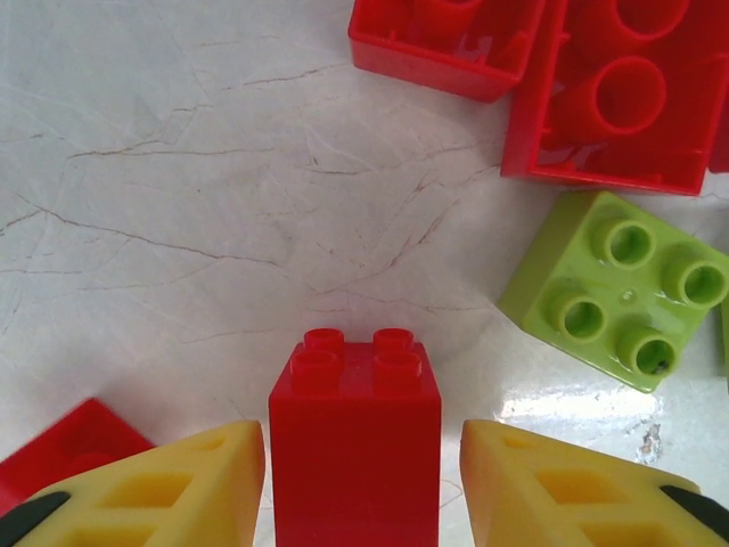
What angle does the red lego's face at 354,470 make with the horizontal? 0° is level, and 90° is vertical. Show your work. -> Normal (right, down, forward): x=0.00, y=0.18, z=-0.98
Up: x=-0.02, y=0.17, z=-0.99
Result: 1 degree.
